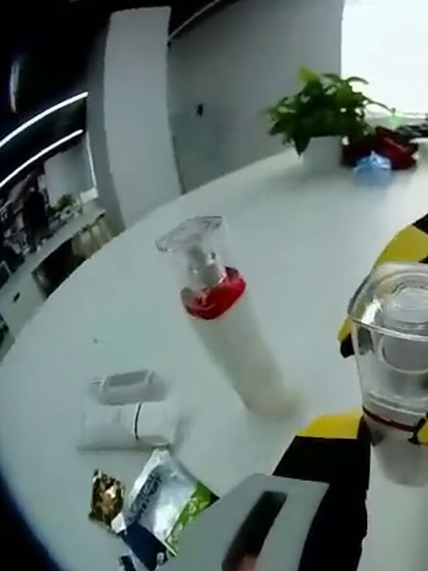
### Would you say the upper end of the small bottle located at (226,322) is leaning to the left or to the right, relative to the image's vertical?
To the left

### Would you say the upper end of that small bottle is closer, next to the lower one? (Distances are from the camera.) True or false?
True

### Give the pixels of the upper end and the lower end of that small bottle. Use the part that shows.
(185,222) and (282,415)

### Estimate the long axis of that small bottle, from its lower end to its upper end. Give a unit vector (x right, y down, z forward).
x=-0.40, y=-0.84, z=-0.36

